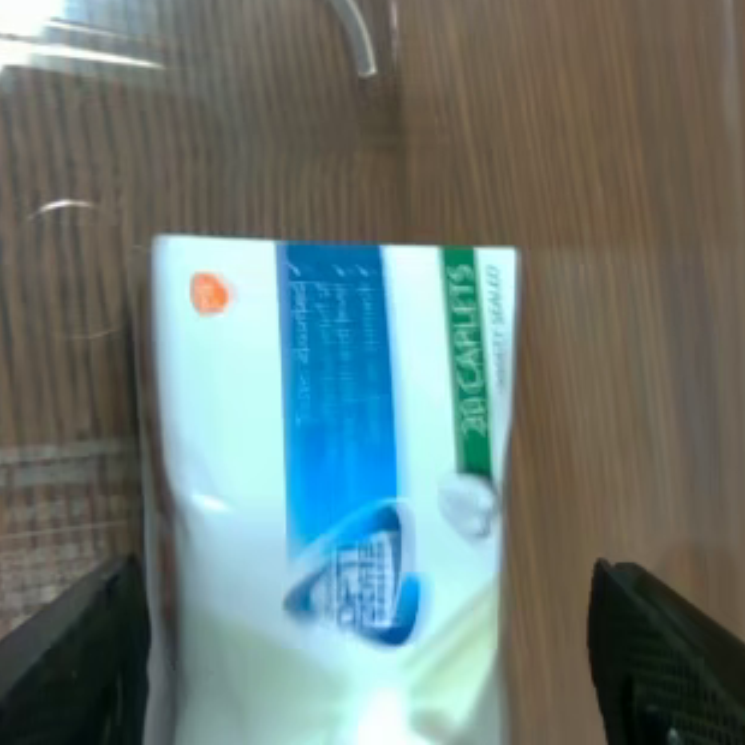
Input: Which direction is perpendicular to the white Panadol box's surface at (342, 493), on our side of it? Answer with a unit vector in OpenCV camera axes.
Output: [0.35, 0.02, -0.94]
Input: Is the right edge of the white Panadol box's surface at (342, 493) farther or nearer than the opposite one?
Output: Farther
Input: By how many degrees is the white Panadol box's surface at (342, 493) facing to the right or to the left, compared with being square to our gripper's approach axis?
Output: Right by 25 degrees
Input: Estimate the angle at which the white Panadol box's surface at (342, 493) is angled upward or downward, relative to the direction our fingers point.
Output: Up by 28 degrees
